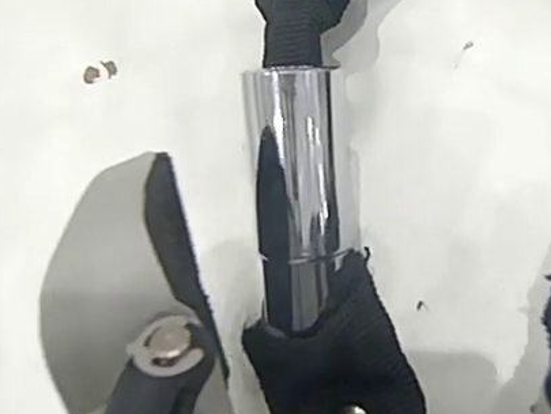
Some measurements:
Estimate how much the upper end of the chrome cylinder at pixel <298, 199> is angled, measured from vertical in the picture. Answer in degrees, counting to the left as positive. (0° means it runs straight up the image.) 5
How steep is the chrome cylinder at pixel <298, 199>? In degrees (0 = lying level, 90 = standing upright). 19°
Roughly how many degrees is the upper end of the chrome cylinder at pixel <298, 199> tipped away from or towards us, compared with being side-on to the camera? 0°
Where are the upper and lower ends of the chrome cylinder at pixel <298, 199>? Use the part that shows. <287, 67> and <309, 331>
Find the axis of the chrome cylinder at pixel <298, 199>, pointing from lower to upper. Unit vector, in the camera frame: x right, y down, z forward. x=-0.08, y=-1.00, z=0.00
